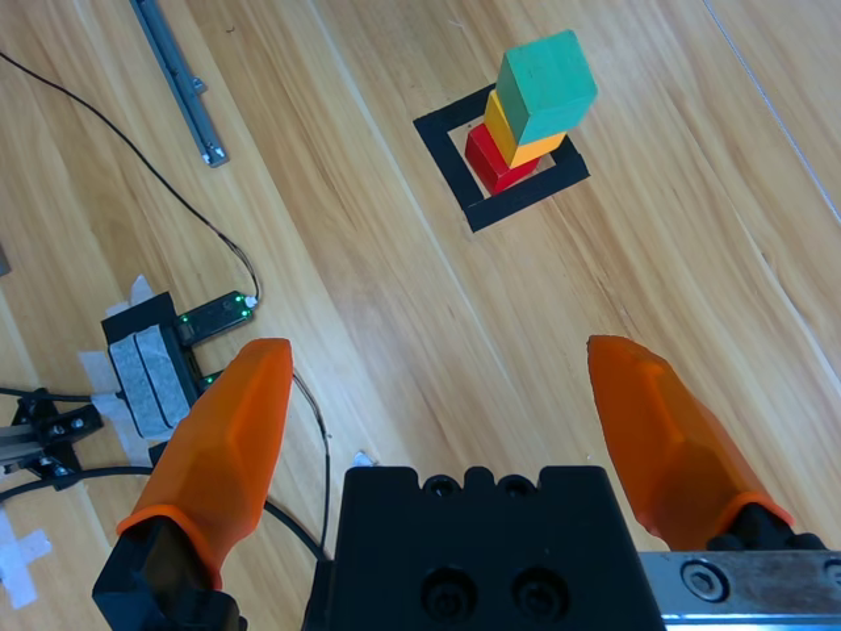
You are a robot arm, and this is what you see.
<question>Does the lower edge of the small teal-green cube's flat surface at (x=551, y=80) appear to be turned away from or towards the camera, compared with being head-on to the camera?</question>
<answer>Towards.</answer>
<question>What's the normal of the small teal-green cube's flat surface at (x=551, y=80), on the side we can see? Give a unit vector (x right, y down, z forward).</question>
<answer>(-0.01, -0.11, -0.99)</answer>
